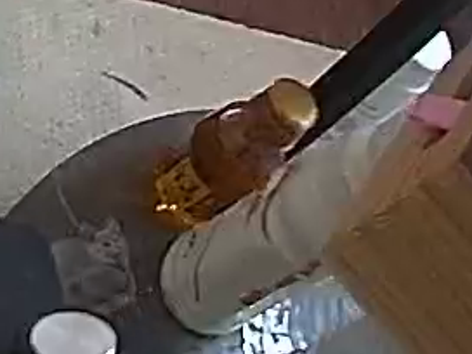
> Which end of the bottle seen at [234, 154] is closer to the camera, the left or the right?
right
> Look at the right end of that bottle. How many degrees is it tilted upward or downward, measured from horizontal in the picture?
up by 40°
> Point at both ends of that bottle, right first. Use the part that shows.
[309, 89] and [156, 216]
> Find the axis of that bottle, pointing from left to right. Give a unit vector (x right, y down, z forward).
(0.64, -0.50, -0.59)
